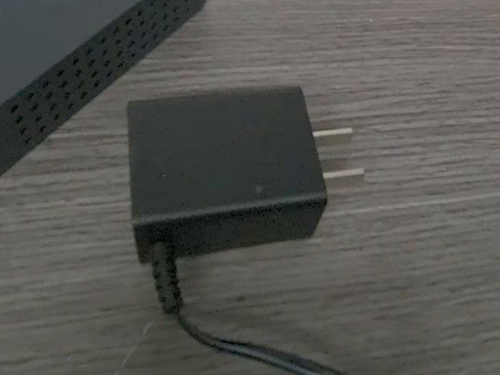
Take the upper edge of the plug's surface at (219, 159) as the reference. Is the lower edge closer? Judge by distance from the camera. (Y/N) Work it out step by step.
Normal (right, down, forward): (0.06, -0.40, -0.91)
Result: Y

